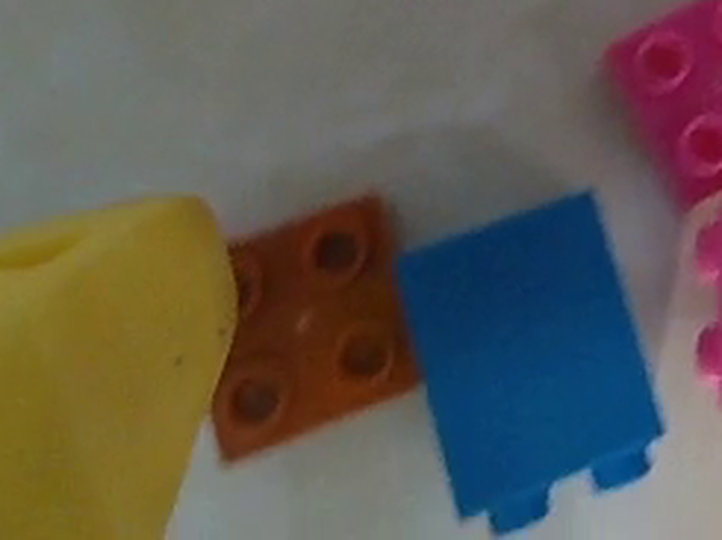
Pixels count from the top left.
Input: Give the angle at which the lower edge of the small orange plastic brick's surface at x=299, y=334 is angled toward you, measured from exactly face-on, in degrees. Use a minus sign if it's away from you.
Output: -2
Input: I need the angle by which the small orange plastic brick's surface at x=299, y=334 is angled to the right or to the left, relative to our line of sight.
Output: Left by 9 degrees.
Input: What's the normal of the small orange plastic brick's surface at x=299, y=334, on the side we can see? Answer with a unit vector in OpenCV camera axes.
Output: x=-0.12, y=0.00, z=-0.99
